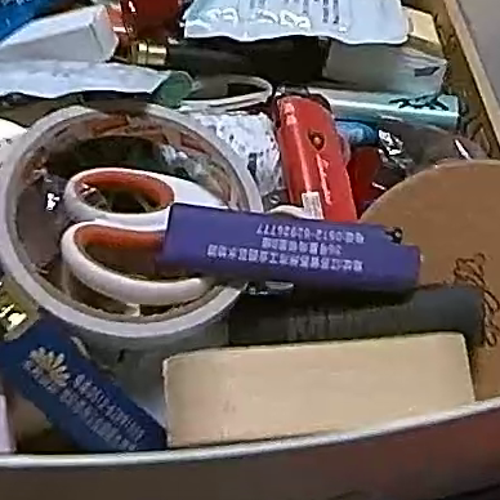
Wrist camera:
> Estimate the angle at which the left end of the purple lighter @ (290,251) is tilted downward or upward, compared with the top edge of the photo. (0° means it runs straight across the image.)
Upward by 6 degrees
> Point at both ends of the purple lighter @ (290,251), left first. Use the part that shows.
(161,234) and (420,264)
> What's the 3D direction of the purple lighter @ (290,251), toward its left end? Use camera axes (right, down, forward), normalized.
x=-0.99, y=-0.13, z=0.02
